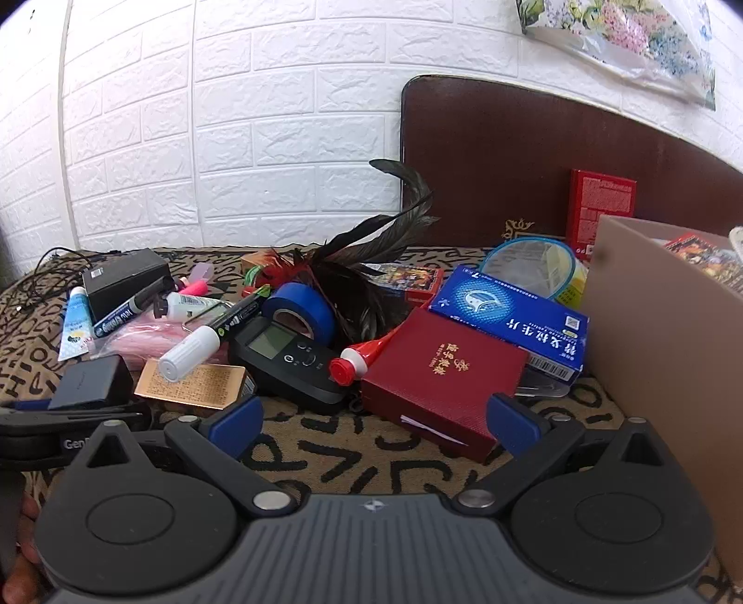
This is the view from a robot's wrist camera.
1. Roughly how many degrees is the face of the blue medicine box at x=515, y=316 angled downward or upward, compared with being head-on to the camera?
Up by 46 degrees.
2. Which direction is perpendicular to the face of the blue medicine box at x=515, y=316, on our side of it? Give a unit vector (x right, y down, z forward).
x=0.01, y=-0.71, z=-0.70
